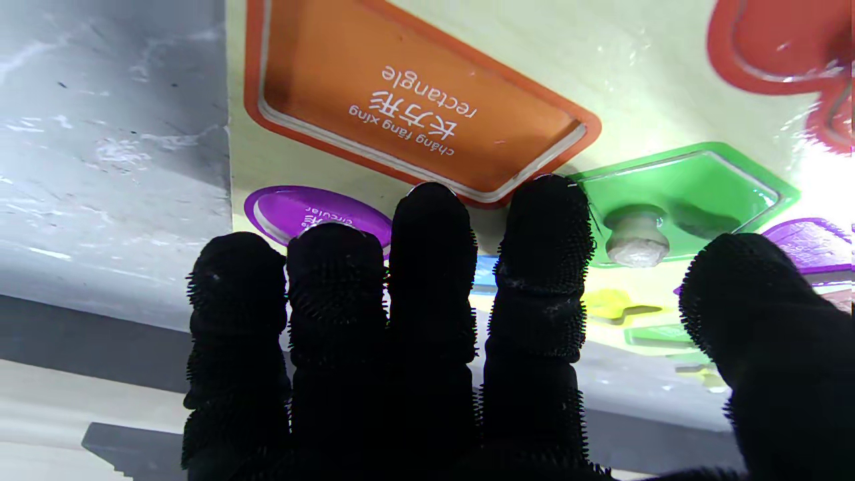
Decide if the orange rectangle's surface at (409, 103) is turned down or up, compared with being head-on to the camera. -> Down.
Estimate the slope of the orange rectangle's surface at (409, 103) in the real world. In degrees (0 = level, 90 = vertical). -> 2°.
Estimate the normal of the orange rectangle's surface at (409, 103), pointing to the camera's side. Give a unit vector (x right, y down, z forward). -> [-0.11, 0.89, -0.44]
